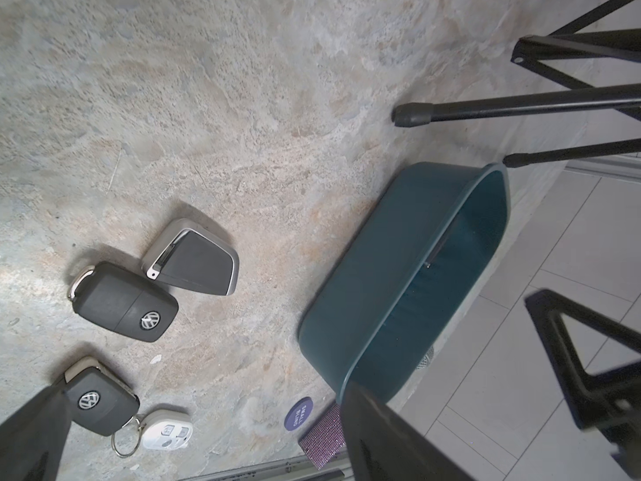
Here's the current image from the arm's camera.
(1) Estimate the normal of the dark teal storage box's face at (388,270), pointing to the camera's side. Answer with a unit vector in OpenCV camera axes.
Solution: x=-0.55, y=-0.42, z=-0.72
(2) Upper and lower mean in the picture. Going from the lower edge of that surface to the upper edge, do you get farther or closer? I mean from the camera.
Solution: Farther
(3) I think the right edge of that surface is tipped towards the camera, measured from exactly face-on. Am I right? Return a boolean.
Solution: True
